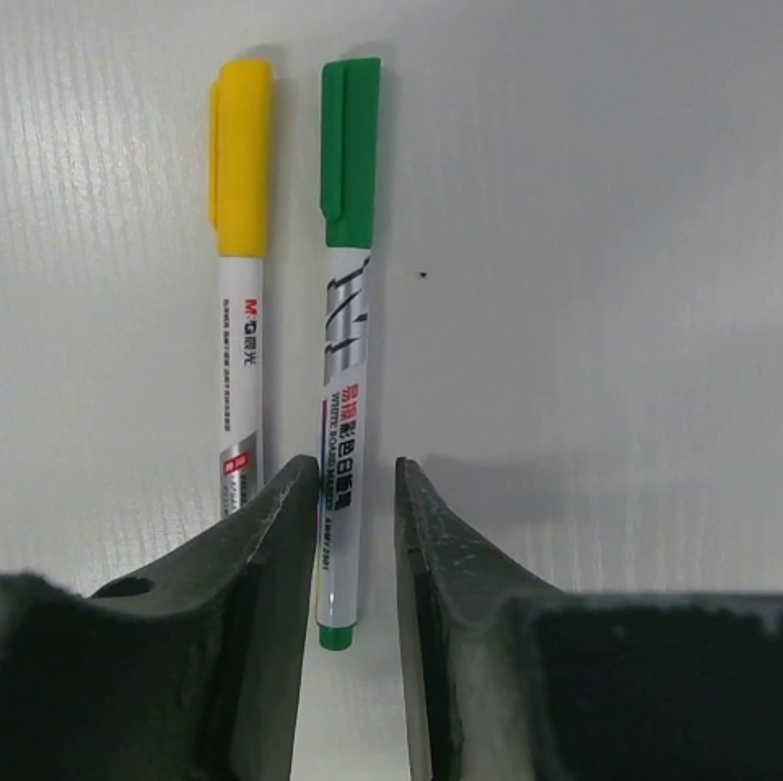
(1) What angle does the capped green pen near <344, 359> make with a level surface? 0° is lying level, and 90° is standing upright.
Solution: 1 deg
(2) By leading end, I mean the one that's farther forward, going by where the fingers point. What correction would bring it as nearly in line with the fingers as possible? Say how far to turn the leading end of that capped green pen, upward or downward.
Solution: turn it down by 51 deg
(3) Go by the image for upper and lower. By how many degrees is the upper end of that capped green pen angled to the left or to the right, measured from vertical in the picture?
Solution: right by 1 deg
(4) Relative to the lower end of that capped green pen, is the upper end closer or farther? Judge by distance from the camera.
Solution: closer
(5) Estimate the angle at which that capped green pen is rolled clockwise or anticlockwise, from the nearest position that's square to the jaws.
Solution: clockwise by 3 deg
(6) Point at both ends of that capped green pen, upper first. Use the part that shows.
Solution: <352, 56> and <337, 650>
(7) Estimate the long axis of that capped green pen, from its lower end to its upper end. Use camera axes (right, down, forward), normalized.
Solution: [0.04, -0.98, -0.19]
